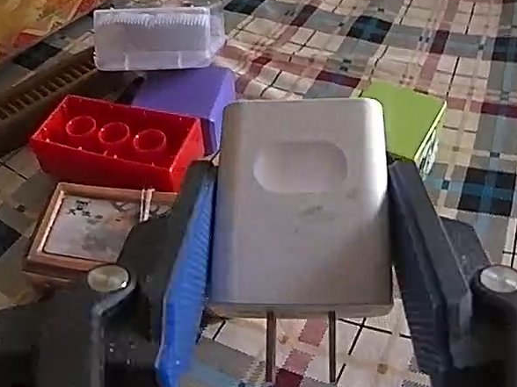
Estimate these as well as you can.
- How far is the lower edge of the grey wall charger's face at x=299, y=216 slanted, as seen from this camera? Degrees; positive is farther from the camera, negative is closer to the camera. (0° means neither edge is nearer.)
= -16
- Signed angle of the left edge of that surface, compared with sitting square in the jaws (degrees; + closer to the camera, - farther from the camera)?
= -3
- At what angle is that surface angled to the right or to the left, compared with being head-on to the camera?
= 2 degrees to the left
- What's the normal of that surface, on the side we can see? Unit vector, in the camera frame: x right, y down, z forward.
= (-0.11, -0.32, -0.94)
